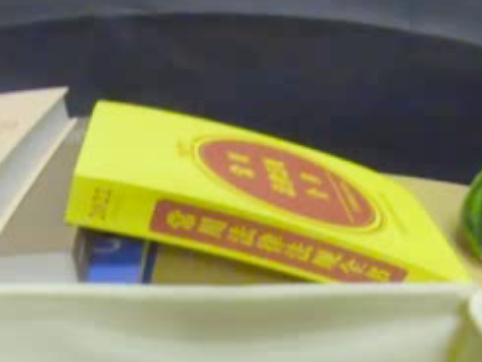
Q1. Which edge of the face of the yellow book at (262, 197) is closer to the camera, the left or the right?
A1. left

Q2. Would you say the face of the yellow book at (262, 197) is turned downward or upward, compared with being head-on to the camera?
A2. up

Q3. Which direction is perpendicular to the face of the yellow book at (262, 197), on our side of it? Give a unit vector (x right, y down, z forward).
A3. x=0.33, y=-0.85, z=-0.40

